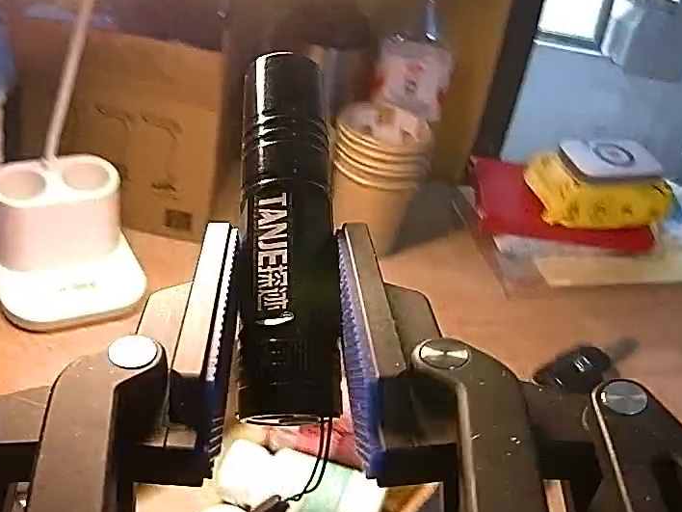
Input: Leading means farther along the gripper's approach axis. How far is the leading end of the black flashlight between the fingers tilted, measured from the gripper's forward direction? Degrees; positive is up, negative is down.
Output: 42
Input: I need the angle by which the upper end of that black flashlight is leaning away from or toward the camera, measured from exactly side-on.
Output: 20° away from the camera
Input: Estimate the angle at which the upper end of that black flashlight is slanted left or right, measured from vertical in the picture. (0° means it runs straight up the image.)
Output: 1° right
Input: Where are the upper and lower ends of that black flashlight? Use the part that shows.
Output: x=291, y=53 and x=285, y=422
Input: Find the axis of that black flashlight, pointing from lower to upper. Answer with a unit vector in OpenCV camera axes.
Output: [-0.02, -0.96, 0.29]
